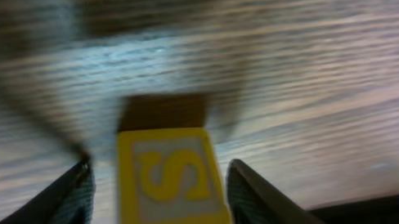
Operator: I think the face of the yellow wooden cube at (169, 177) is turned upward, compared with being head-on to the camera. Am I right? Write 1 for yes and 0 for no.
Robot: 1
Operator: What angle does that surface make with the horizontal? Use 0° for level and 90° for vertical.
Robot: 80°
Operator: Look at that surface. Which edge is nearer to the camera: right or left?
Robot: left
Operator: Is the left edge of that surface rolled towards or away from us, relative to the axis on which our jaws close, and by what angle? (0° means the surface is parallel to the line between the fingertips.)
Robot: towards by 6°
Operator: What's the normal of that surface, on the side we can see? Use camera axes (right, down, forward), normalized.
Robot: x=0.23, y=-0.40, z=-0.89
